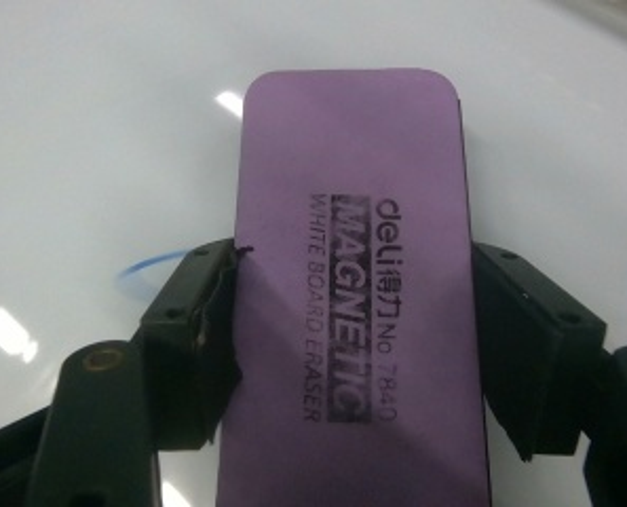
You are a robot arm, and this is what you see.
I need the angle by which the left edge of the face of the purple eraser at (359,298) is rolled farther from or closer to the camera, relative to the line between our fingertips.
4° farther from the camera
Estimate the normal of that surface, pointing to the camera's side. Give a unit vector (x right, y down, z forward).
[-0.05, -0.22, -0.97]
